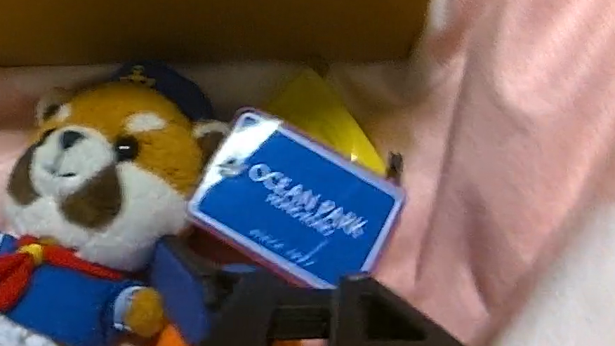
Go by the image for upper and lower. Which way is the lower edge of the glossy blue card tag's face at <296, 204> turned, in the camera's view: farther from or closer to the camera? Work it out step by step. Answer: Normal (right, down, forward): (0.12, -0.29, -0.95)
Result: Closer
